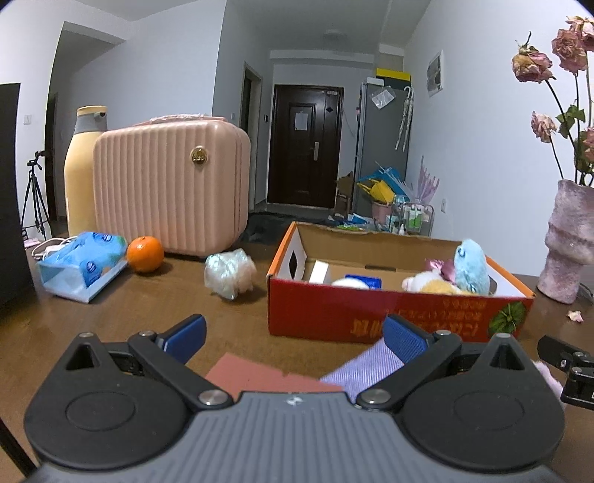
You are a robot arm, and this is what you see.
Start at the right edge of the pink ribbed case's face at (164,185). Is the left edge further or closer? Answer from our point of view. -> Further.
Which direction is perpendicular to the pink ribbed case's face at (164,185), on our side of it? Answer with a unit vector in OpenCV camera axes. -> x=-0.10, y=0.30, z=-0.95
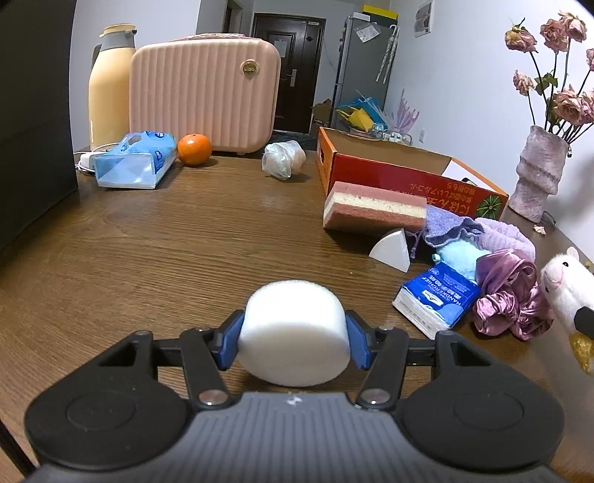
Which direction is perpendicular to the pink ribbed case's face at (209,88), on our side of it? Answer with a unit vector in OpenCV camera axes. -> x=0.00, y=0.54, z=-0.84
